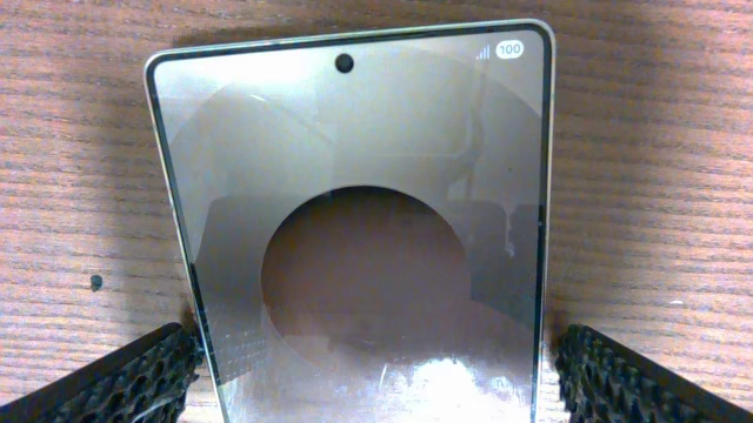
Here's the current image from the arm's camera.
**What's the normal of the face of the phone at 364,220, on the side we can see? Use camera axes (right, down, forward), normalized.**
(0.00, 0.25, -0.97)

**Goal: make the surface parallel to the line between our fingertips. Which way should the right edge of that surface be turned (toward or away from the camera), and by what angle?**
turn it toward the camera by 1 degree

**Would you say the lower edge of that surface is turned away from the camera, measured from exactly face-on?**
yep

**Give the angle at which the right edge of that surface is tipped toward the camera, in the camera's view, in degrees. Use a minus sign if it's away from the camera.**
2

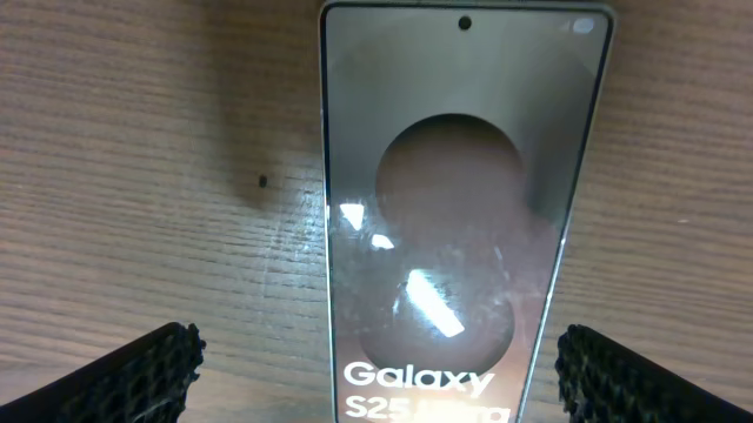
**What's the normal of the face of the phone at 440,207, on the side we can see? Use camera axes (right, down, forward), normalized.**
(-0.04, 0.39, -0.92)

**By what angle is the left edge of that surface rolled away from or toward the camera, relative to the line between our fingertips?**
away by 2 degrees

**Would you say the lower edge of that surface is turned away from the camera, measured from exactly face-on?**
yep

